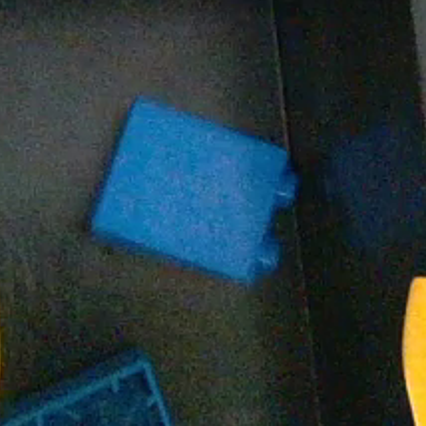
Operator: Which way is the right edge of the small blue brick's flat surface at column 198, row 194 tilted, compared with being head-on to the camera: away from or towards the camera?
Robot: Away from the camera
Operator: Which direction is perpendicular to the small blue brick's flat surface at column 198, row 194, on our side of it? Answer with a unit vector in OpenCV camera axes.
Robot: [0.17, -0.06, -0.98]
